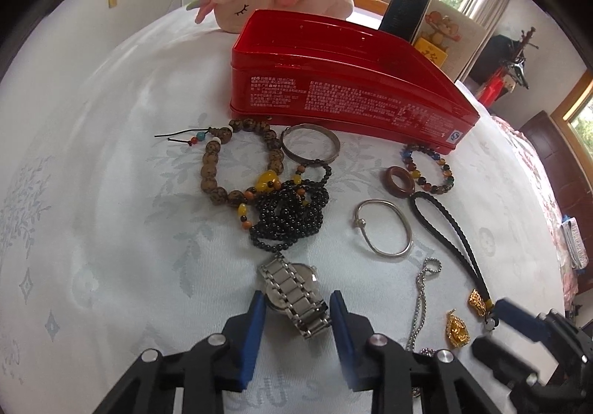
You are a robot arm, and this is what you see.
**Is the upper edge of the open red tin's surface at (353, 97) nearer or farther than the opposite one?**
Nearer.

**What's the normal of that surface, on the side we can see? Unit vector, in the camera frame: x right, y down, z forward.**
x=0.07, y=0.85, z=-0.52

